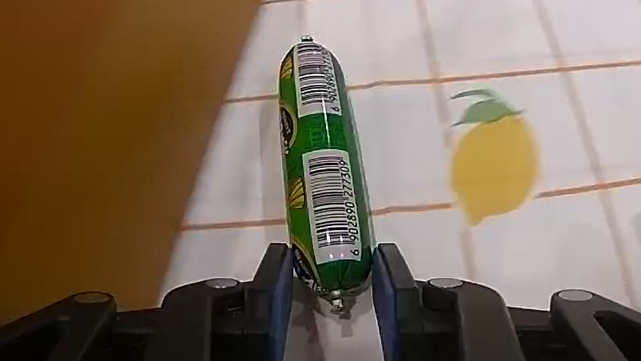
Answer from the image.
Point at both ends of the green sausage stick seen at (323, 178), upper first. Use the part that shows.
(303, 37) and (343, 319)
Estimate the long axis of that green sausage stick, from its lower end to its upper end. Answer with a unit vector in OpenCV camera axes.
(-0.12, -0.87, 0.47)
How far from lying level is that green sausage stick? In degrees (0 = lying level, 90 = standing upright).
1°
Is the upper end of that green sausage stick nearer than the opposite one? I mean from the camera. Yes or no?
no
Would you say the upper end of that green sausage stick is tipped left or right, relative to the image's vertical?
left
